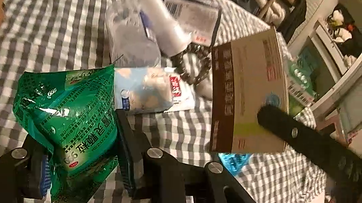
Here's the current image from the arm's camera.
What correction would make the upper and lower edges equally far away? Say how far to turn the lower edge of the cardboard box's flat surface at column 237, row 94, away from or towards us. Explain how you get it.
Normal (right, down, forward): x=-0.65, y=-0.20, z=-0.73
Result: turn it away from us by 13°
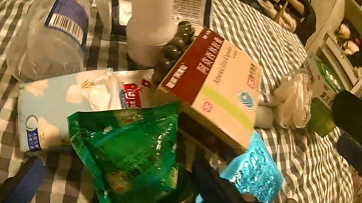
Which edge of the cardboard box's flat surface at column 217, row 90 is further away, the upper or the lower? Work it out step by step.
Normal (right, down, forward): x=0.38, y=-0.50, z=-0.78
Result: upper
